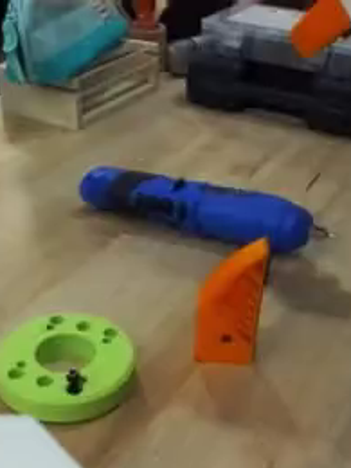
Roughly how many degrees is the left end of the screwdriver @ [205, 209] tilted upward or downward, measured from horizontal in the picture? up by 12°
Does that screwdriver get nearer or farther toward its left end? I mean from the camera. farther
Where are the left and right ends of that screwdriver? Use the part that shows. [80, 183] and [330, 234]
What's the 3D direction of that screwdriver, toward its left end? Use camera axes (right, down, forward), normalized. x=-0.92, y=-0.20, z=0.33
